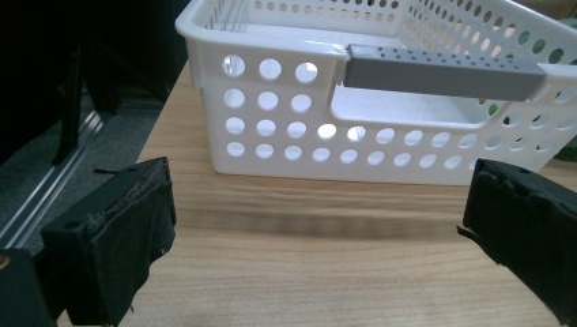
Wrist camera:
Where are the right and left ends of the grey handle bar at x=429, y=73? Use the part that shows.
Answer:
x=541, y=85 and x=340, y=64
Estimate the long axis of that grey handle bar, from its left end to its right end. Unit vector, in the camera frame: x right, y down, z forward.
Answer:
[0.99, 0.07, 0.09]
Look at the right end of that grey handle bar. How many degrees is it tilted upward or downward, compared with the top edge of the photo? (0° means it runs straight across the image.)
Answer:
6° down.
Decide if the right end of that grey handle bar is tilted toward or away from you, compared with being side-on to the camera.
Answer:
Away.
